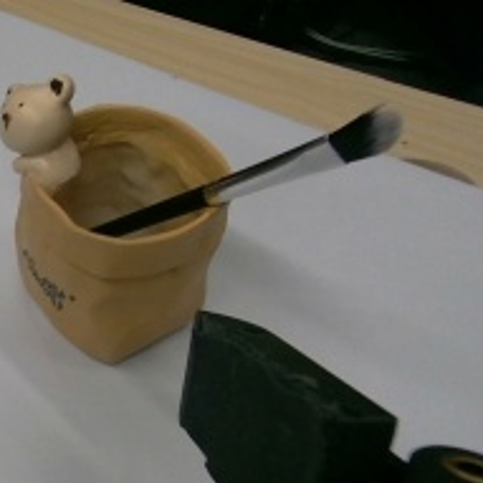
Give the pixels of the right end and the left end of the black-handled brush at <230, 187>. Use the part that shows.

<402, 125> and <94, 236>

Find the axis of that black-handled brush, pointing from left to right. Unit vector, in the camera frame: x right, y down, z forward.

x=0.76, y=-0.19, z=-0.62

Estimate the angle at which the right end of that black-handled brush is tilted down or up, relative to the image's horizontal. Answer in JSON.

{"direction": "up", "degrees": 20}

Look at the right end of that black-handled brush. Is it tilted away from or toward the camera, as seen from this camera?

Toward

